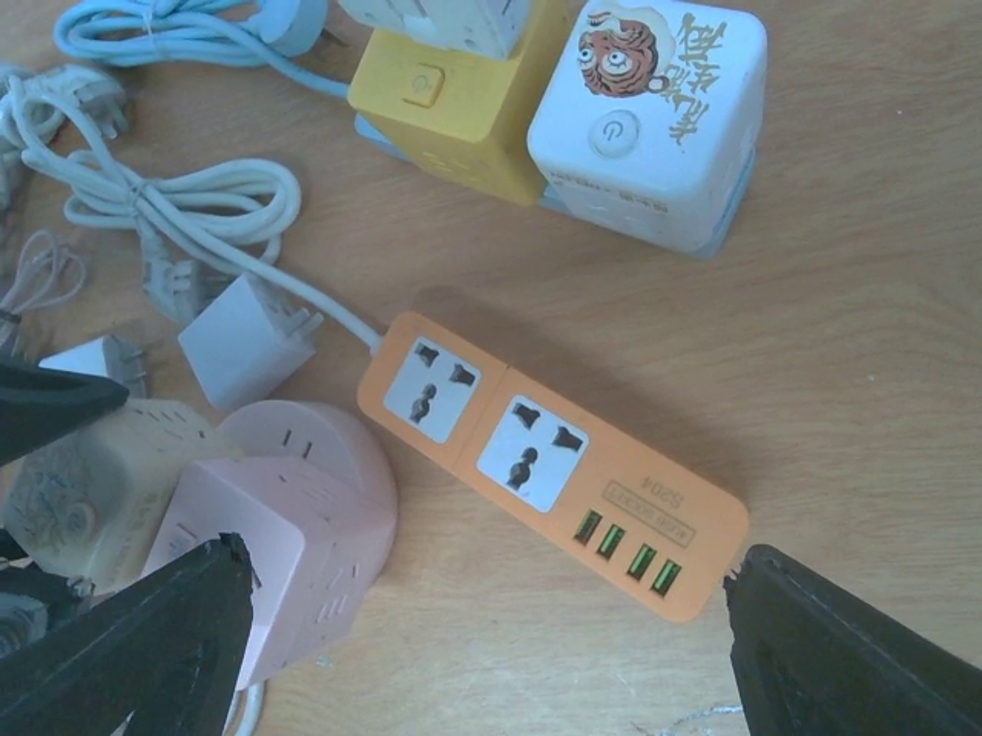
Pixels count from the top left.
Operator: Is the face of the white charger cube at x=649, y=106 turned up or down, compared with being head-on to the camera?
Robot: Up.
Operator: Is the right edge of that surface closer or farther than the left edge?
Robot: Closer.
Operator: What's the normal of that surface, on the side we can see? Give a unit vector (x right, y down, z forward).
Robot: [-0.36, -0.09, -0.93]
